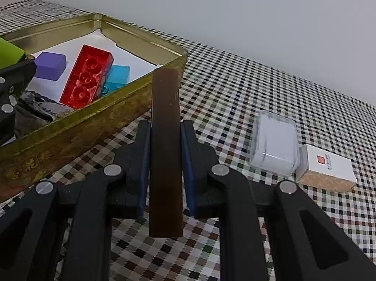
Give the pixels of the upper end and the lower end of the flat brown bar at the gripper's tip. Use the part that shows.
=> column 165, row 66 and column 165, row 238
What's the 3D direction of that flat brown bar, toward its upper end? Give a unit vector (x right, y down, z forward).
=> (-0.04, -0.97, 0.24)
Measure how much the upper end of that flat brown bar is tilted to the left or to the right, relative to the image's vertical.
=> 0°
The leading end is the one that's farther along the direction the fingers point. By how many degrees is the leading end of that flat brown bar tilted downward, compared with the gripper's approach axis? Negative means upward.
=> -43
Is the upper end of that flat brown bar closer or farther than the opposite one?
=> farther
